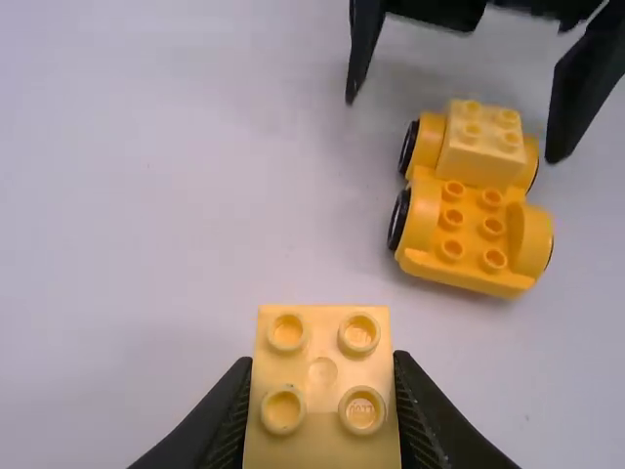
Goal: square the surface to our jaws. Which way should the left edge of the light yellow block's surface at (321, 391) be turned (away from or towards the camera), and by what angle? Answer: Turn it 1 degree away from the camera.
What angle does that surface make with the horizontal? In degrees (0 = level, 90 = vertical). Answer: 6 degrees.
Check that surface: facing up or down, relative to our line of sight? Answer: Up.
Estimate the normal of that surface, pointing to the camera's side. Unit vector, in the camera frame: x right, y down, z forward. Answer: x=-0.01, y=-0.52, z=-0.85
